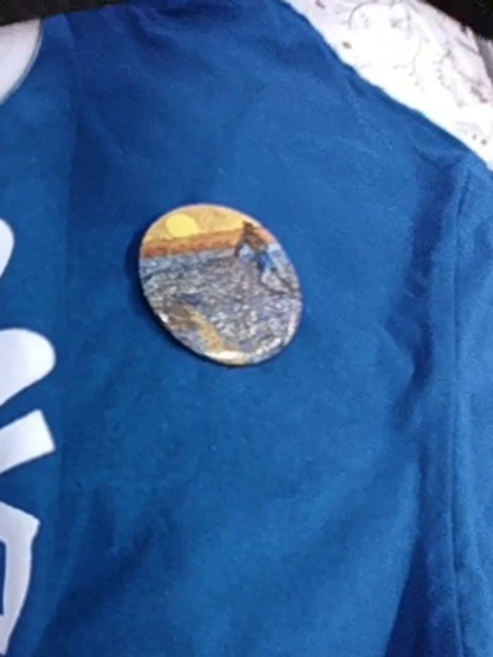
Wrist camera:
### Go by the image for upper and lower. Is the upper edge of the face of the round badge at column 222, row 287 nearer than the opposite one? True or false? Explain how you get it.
Normal (right, down, forward): [0.44, -0.43, -0.79]
Result: false

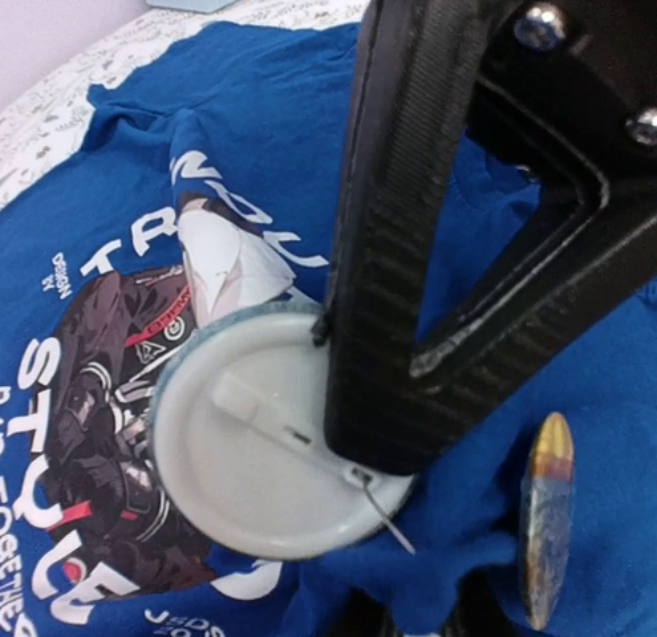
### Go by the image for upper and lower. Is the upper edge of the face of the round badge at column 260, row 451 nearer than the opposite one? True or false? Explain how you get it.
Normal (right, down, forward): [0.15, 0.13, -0.98]
Result: true

